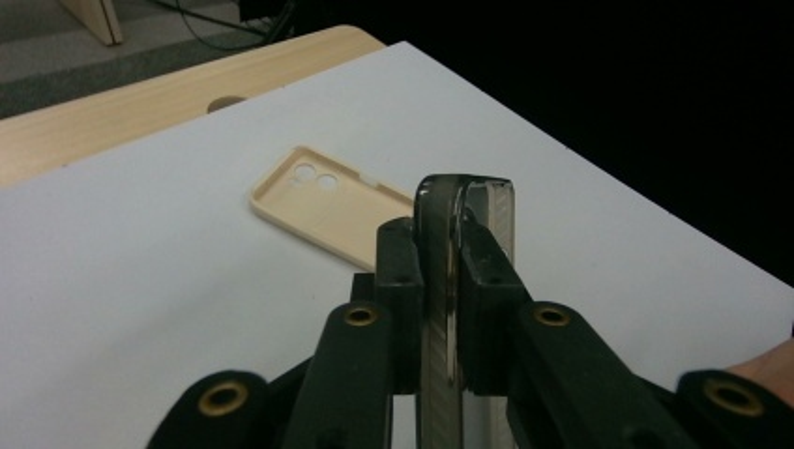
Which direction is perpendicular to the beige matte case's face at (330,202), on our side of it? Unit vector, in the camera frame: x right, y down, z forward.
[0.20, -0.60, -0.78]
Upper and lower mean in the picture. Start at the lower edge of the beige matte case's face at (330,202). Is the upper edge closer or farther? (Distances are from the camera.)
farther
